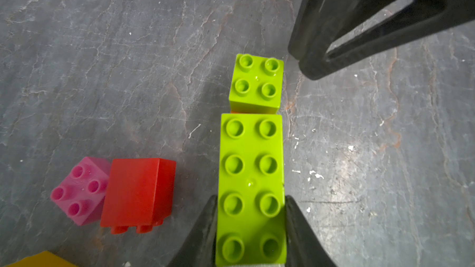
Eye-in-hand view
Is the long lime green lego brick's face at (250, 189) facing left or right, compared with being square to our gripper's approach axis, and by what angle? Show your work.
Normal (right, down, forward): x=-0.02, y=-0.14, z=-0.99
Fingers: x=0.07, y=-0.56, z=0.83
Result: right by 5°
